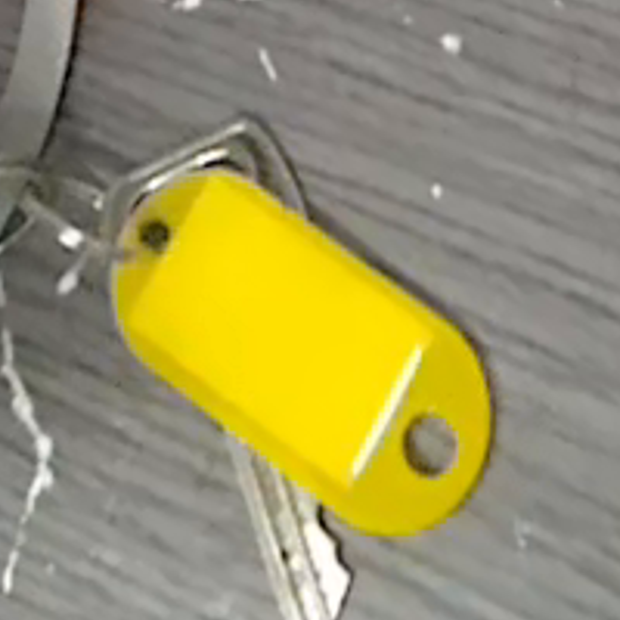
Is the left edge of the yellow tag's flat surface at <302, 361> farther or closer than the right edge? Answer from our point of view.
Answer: farther
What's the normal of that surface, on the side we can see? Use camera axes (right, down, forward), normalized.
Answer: x=-0.22, y=-0.10, z=-0.97
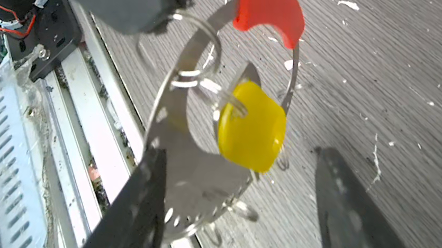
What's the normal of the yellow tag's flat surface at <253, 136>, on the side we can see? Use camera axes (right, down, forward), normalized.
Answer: x=0.57, y=0.36, z=-0.74
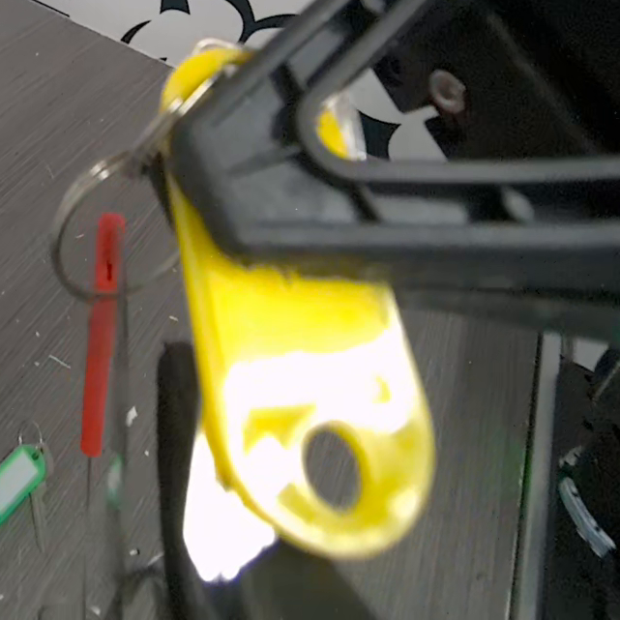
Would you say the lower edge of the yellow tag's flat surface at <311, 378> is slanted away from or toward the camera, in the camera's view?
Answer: toward
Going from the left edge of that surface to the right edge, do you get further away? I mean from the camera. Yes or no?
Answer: yes
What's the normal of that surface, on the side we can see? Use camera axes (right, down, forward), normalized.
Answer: x=0.36, y=-0.23, z=-0.91
